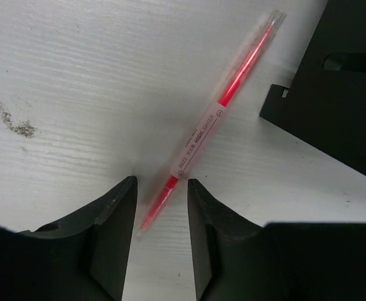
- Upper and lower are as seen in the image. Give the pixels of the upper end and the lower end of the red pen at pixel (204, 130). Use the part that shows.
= (280, 10) and (138, 233)
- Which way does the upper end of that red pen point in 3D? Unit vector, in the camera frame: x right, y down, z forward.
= x=0.51, y=-0.82, z=-0.24
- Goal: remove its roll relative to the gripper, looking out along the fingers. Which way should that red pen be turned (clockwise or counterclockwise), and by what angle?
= Turn it 34° CCW
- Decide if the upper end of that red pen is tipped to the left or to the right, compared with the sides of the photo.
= Right
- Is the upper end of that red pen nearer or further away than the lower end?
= Nearer
